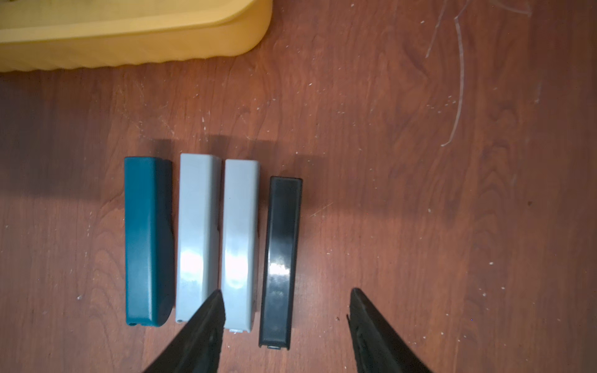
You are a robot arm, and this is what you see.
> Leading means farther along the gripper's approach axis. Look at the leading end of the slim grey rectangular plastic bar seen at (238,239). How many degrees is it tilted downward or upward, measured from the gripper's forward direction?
Up by 66 degrees
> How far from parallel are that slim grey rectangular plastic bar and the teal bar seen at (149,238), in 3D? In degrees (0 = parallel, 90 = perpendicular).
4 degrees
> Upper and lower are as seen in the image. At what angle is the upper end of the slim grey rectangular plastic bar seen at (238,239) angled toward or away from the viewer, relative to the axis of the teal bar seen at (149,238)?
Toward by 3 degrees
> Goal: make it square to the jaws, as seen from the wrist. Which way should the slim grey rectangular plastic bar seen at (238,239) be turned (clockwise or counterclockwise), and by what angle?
Turn it CCW by 2 degrees
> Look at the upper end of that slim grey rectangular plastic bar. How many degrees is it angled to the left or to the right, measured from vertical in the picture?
Right by 2 degrees
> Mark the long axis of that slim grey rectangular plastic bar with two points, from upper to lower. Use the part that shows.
(241,159) and (236,333)
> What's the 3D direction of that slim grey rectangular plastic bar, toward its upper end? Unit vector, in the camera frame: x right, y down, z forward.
[0.04, -1.00, -0.05]
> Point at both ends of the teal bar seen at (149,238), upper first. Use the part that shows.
(147,157) and (151,328)
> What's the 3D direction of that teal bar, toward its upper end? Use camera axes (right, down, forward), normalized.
[-0.03, -1.00, -0.01]
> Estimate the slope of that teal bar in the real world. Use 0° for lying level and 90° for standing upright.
0 degrees
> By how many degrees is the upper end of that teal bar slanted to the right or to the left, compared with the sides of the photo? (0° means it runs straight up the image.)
Left by 1 degree
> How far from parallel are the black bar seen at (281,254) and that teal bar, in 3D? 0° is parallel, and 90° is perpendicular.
6 degrees
